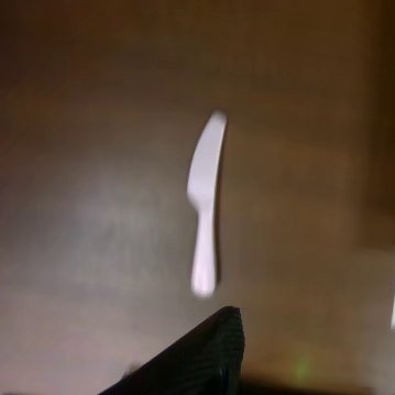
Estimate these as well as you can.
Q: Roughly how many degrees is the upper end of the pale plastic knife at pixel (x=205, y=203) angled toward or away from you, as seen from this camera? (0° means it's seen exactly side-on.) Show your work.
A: Ends: upper (x=207, y=110); lower (x=204, y=297)
Axis, lower to upper (right, down, forward): (0.00, -0.88, -0.48)
Result: 32 degrees toward me
